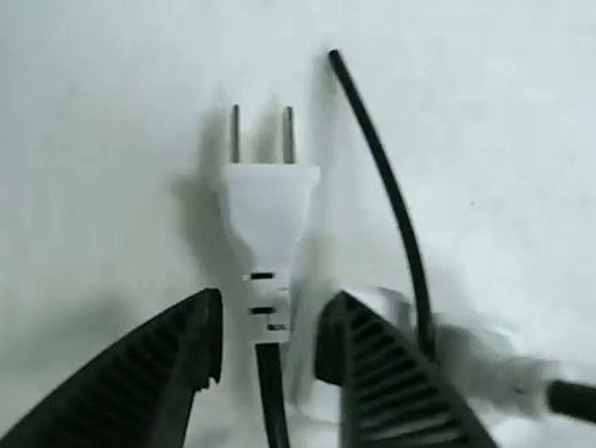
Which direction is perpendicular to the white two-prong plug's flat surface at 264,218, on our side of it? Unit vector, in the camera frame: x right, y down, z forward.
(0.17, -0.09, -0.98)

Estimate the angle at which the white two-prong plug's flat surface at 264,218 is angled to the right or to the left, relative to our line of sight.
7° right

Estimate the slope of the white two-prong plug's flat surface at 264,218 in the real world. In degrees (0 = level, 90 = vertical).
6°

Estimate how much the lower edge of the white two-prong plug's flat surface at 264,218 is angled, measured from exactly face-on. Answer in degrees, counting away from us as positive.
-6

